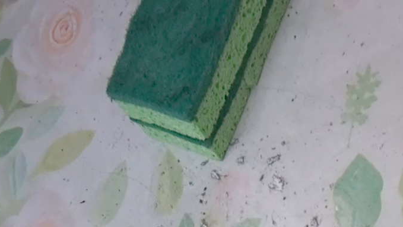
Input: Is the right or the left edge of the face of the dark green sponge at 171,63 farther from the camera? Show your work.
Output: Normal (right, down, forward): x=-0.56, y=-0.55, z=-0.63
Result: the left edge
